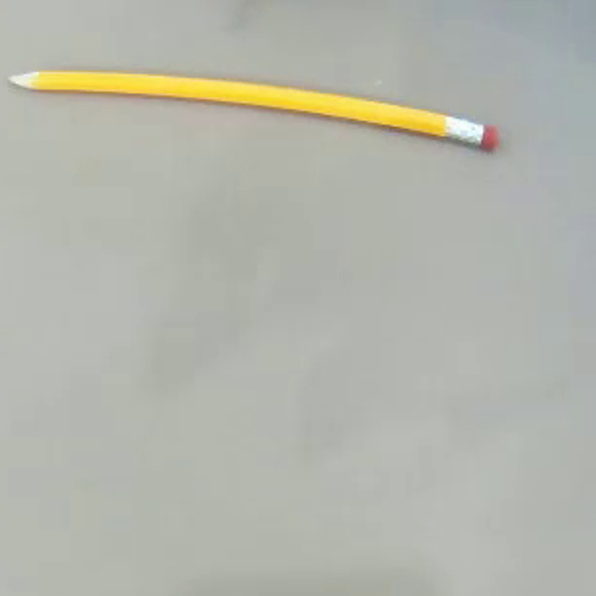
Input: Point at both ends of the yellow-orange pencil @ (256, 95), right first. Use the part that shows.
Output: (497, 140) and (10, 82)
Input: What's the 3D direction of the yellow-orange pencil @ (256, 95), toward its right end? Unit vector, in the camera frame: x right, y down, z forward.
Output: (0.96, 0.20, -0.17)
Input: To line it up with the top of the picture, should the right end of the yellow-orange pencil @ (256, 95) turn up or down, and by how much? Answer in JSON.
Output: {"turn": "up", "degrees": 7}
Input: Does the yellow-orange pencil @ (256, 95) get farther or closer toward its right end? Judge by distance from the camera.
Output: Closer
